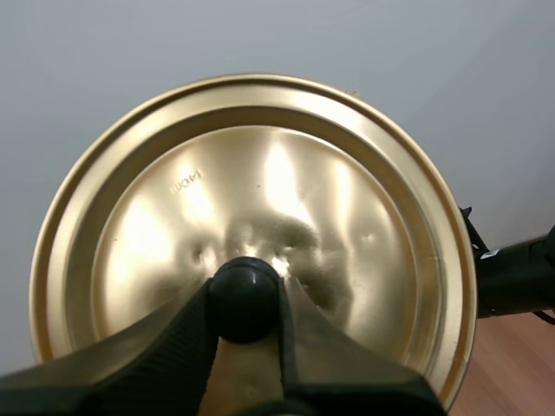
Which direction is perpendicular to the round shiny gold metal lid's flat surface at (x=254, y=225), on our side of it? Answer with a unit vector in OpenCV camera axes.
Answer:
[-0.03, -0.12, -0.99]
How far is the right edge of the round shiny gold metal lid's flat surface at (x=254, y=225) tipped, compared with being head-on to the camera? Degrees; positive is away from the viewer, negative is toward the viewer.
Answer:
-5
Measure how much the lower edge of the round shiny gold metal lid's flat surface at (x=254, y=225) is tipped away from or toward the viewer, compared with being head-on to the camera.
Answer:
4 degrees toward
